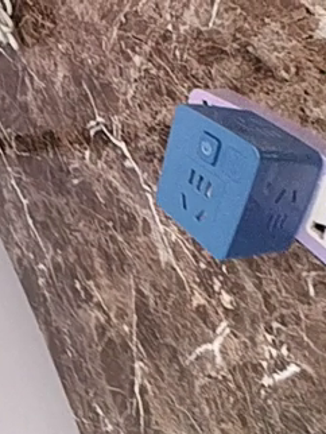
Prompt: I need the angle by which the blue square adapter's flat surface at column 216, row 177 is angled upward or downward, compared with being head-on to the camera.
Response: Downward by 4°.

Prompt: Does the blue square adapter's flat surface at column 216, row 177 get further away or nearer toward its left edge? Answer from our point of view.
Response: Further away.

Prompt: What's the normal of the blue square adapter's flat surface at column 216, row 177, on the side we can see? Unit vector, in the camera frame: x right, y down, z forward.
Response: x=-0.74, y=0.10, z=-0.66

